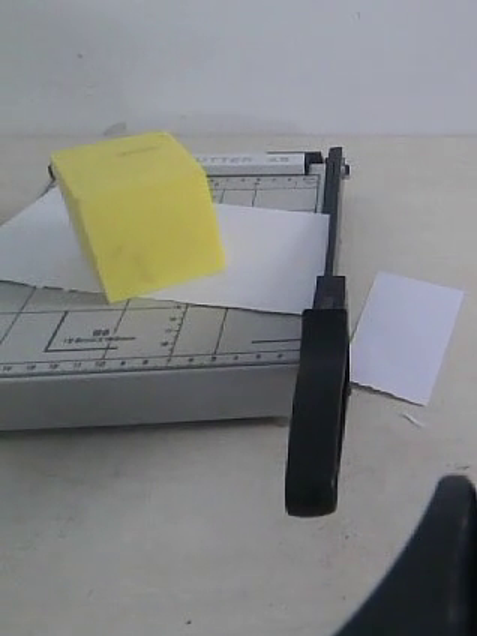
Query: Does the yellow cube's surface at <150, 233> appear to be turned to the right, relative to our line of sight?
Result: yes
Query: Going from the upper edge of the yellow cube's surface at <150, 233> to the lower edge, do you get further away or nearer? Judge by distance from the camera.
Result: further away
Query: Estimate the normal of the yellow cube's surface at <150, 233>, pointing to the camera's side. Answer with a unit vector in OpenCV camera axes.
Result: x=0.37, y=0.50, z=-0.78
